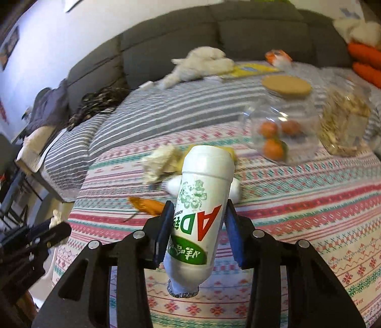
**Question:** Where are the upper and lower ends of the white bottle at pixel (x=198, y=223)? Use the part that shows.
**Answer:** (x=211, y=146) and (x=183, y=298)

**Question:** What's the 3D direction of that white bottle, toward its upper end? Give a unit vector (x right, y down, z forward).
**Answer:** [0.18, -0.97, 0.17]

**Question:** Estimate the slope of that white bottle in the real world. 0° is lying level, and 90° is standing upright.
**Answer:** 30°

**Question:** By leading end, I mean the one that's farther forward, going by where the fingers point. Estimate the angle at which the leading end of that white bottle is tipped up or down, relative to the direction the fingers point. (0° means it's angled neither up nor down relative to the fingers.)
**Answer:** up by 66°

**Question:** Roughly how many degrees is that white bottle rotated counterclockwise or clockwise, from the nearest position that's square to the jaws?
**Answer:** clockwise by 10°

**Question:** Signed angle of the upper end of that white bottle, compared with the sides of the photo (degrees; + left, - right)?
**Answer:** -10

